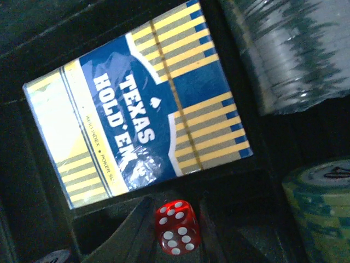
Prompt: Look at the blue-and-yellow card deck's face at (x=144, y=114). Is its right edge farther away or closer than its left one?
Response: Closer

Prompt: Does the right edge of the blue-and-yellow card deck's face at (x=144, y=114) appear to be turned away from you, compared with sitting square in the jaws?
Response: No

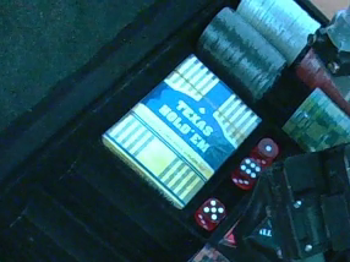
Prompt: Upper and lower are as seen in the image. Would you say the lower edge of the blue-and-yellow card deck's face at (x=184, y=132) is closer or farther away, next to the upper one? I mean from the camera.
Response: Closer

